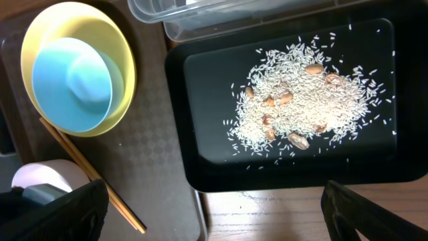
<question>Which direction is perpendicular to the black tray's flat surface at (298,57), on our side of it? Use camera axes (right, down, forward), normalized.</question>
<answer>(-0.19, 0.20, -0.96)</answer>
